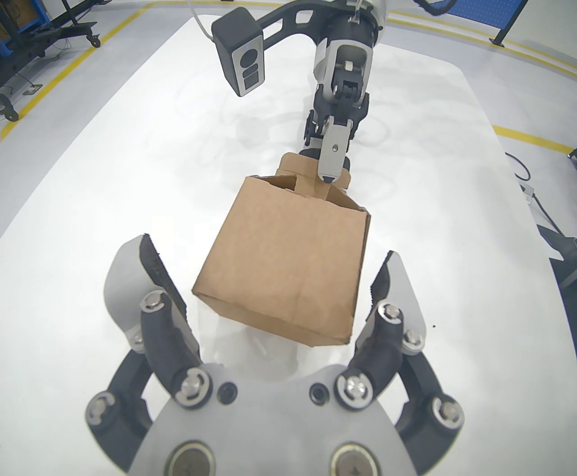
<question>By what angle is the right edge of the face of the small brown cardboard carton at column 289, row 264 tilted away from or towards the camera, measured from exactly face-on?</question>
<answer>Away from the camera by 9 deg</answer>
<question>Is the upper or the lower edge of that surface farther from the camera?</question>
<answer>The upper edge</answer>
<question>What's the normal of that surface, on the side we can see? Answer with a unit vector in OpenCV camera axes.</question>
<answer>x=0.14, y=-0.49, z=-0.86</answer>
